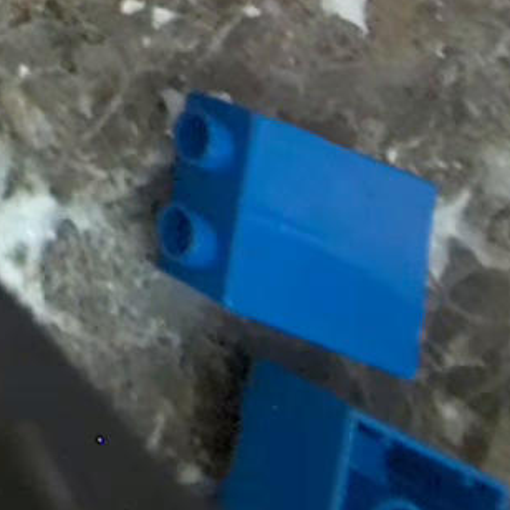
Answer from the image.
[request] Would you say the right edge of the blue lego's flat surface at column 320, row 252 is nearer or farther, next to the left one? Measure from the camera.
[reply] farther
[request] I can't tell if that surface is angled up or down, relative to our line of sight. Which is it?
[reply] down
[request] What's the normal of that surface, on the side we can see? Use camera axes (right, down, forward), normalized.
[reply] [0.66, 0.22, -0.72]
